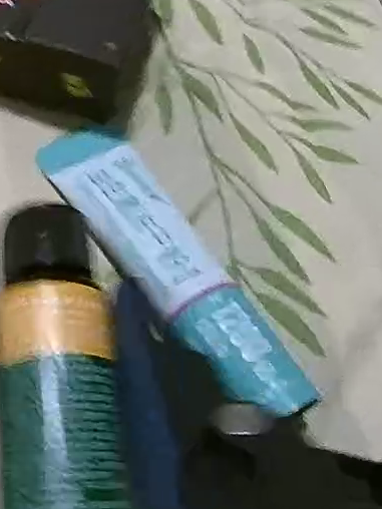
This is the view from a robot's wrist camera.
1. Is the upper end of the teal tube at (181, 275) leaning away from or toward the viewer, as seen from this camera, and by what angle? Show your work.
Ends: upper (63, 131); lower (295, 419)
Axis, lower to upper (right, down, forward): x=-0.57, y=-0.67, z=0.47
Result: 30 degrees away
